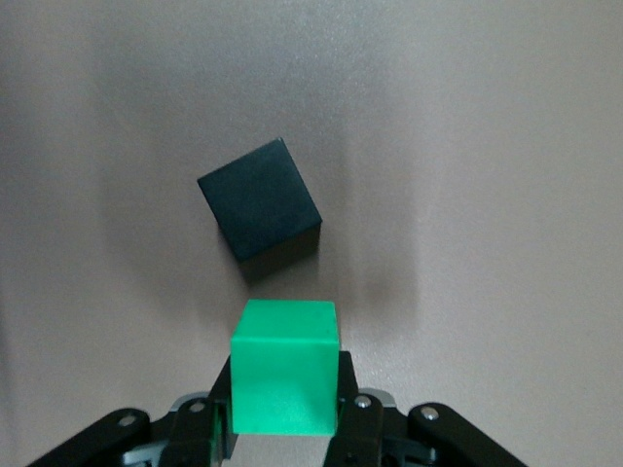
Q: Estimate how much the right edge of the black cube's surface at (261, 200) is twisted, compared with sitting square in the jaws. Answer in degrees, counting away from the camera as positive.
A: 2
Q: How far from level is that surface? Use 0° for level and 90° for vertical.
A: 4 degrees
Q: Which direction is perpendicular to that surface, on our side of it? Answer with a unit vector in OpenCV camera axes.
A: [0.04, 0.01, -1.00]
